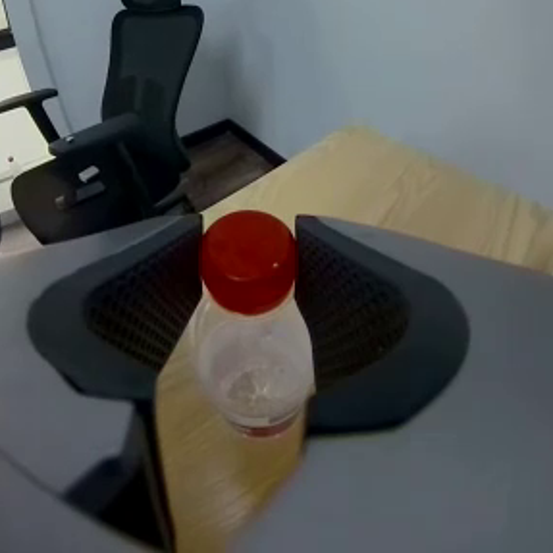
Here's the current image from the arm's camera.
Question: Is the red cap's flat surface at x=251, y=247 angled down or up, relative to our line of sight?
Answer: Up.

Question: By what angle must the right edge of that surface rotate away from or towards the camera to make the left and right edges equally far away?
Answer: Turn it away from the camera by 4 degrees.

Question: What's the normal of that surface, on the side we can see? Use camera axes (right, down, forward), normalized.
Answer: x=0.00, y=-0.33, z=-0.95

